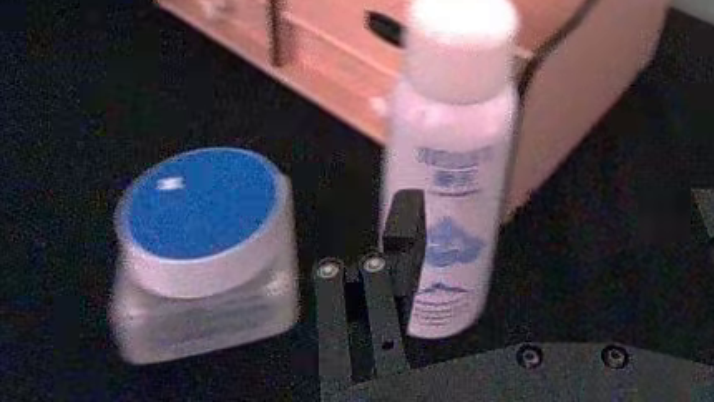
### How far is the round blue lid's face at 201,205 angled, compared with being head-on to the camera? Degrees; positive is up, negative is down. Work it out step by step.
Normal (right, down, forward): x=-0.02, y=-0.67, z=-0.75
Result: 43

